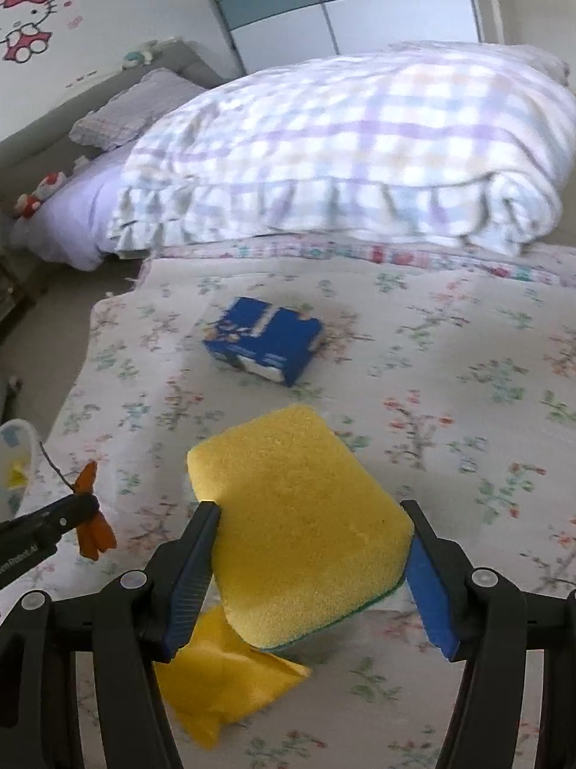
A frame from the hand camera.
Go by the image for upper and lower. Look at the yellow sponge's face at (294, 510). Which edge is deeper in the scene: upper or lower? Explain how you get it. Normal (right, down, forward): x=-0.19, y=-0.83, z=-0.52
Result: The upper edge.
